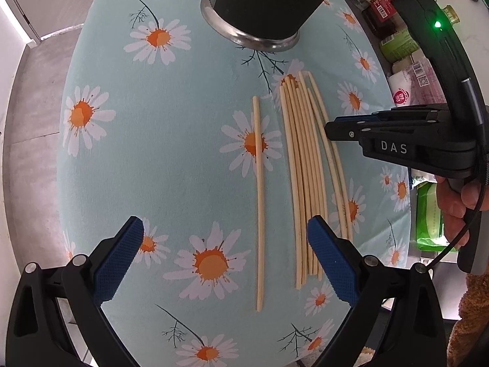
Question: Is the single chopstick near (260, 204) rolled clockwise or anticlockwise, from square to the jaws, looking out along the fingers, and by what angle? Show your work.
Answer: Ends: upper (255, 95); lower (259, 311)
Axis, lower to upper (right, down, forward): x=-0.03, y=-1.00, z=0.00
Fingers: x=-0.09, y=-0.37, z=0.93
Result: anticlockwise by 2°

